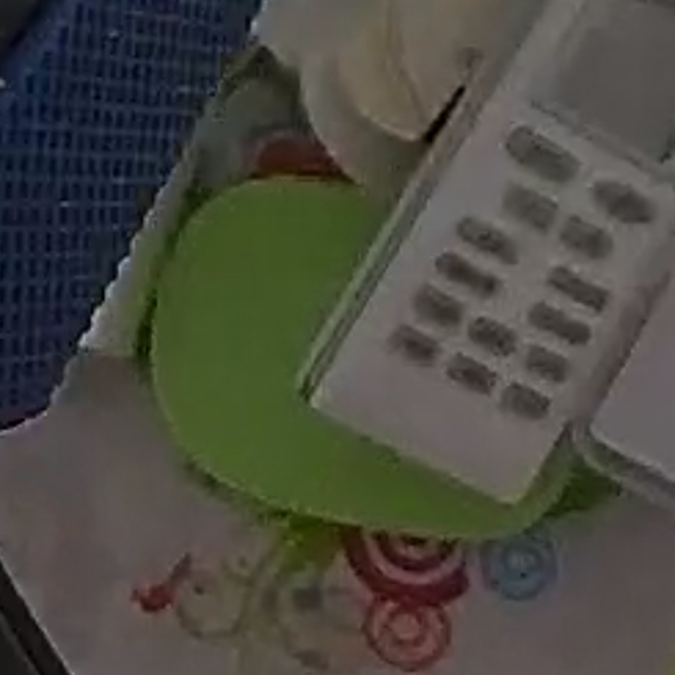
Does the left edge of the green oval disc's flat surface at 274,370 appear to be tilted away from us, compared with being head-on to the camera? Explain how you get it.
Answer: Normal (right, down, forward): x=-0.32, y=-0.07, z=-0.94
Result: yes
